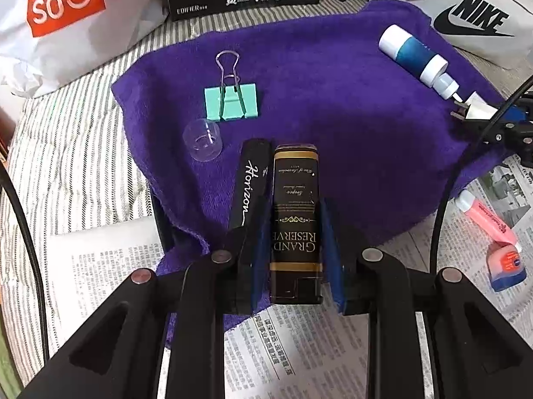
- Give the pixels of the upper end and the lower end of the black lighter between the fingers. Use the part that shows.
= (298, 144) and (295, 304)
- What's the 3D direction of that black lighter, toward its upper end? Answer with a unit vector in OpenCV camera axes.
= (0.07, -0.95, 0.32)
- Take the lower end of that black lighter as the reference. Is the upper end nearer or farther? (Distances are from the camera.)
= farther
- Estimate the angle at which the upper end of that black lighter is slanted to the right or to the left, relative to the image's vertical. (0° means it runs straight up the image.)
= 1° right
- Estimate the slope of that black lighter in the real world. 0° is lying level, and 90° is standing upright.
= 1°
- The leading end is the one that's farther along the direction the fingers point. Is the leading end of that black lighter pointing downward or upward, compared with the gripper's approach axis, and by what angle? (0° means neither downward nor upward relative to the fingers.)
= 43° up
